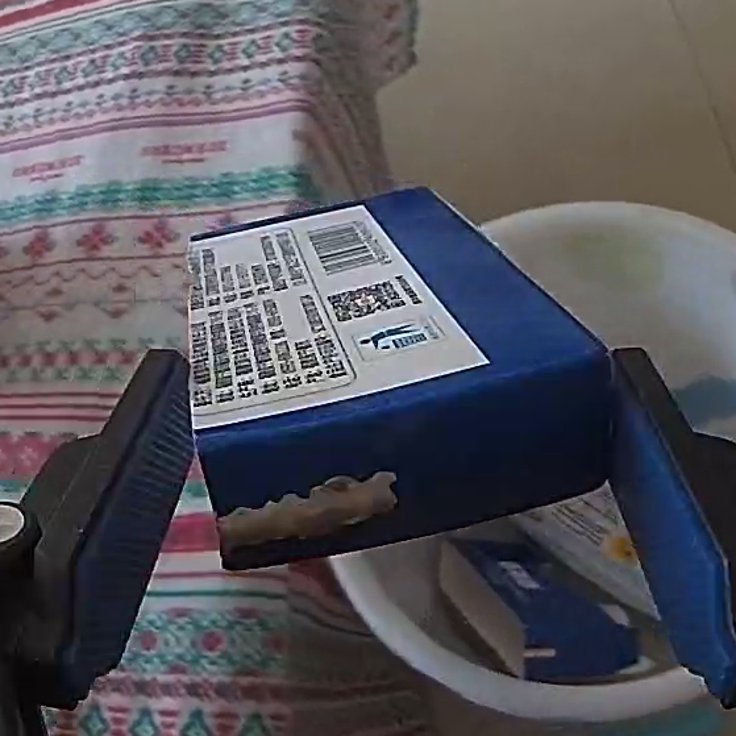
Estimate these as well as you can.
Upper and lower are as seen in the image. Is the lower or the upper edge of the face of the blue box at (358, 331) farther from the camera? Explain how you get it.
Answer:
Normal (right, down, forward): x=-0.16, y=-0.85, z=-0.50
Result: Upper
